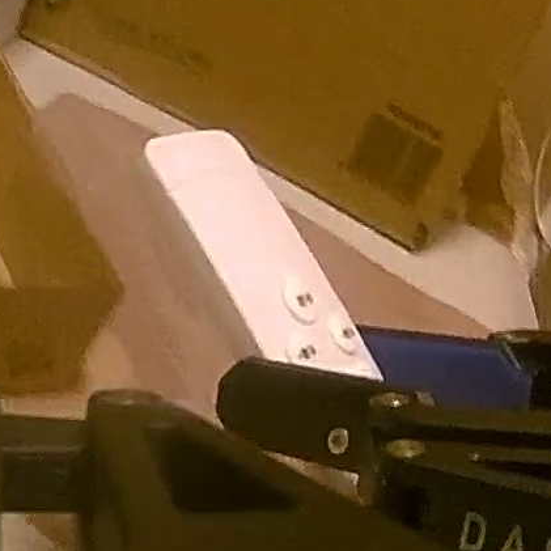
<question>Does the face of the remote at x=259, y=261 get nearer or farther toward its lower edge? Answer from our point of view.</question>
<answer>nearer</answer>
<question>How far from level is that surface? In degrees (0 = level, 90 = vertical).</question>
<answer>14 deg</answer>
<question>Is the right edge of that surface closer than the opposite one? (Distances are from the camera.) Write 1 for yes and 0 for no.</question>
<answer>0</answer>
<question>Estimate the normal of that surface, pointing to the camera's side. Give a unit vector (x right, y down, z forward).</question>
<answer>(0.55, -0.51, -0.66)</answer>
